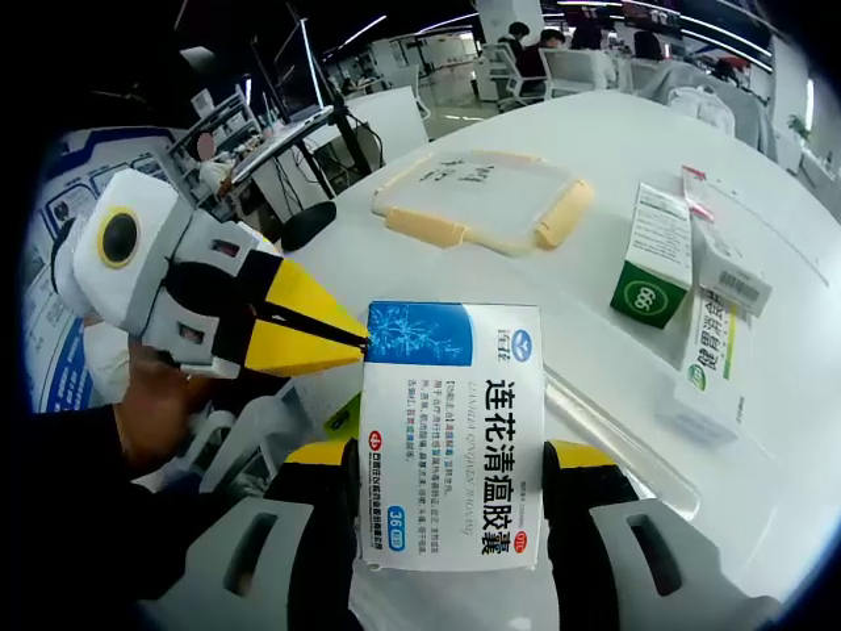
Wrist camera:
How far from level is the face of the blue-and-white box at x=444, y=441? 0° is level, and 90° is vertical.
19 degrees

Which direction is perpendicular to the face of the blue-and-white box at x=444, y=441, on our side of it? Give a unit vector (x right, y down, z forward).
x=-0.07, y=-0.39, z=-0.92

